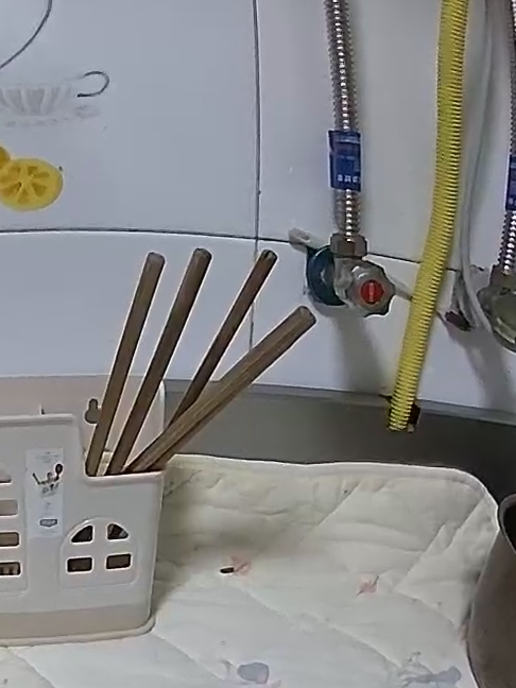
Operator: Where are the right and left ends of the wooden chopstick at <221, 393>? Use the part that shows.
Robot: <311, 311> and <130, 476>
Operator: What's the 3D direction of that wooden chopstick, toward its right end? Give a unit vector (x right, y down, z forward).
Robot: x=0.66, y=-0.62, z=-0.42
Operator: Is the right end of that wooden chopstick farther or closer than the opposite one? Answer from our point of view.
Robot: closer
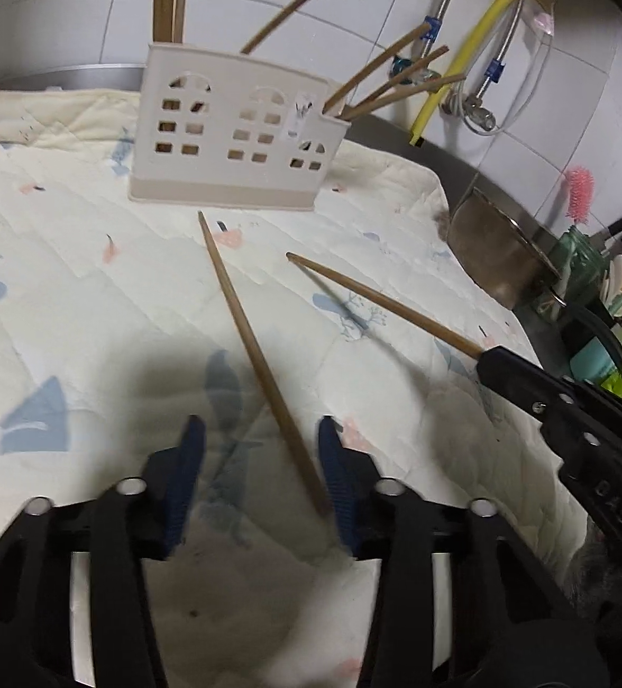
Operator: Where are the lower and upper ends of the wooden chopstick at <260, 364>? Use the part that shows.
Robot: <325, 515> and <196, 212>
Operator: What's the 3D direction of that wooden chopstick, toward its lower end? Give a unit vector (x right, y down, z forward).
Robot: x=0.42, y=0.80, z=-0.43
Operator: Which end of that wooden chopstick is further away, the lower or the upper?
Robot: the upper end
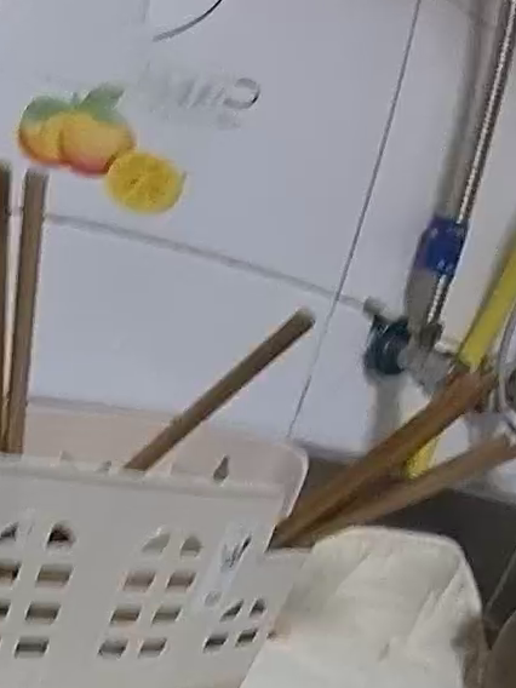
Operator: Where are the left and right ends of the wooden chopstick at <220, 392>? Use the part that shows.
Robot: <129, 473> and <311, 313>
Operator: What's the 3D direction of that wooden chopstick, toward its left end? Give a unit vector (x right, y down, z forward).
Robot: x=-0.73, y=0.65, z=0.22
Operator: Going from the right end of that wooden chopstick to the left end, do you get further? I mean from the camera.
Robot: yes
